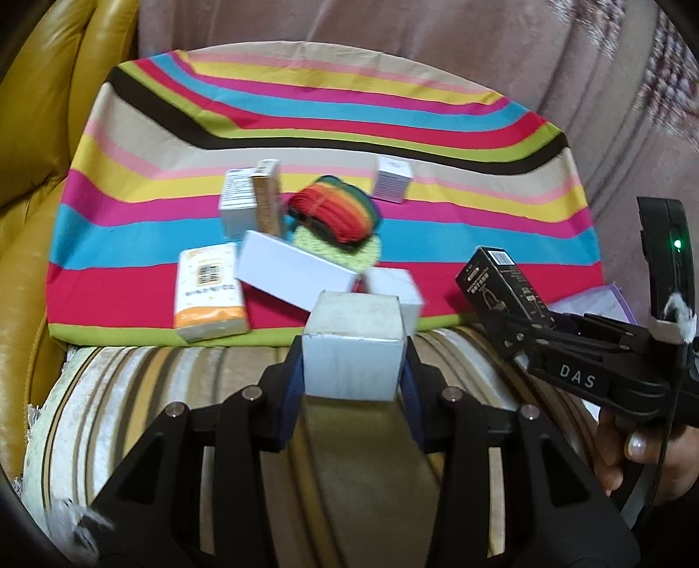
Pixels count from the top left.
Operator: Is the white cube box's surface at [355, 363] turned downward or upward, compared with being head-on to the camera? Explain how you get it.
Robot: Normal (right, down, forward): x=-0.06, y=0.30, z=-0.95
Result: Downward.
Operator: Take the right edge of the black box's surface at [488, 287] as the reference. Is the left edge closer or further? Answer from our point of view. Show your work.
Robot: Normal (right, down, forward): x=-0.86, y=-0.05, z=-0.51
Result: Further.
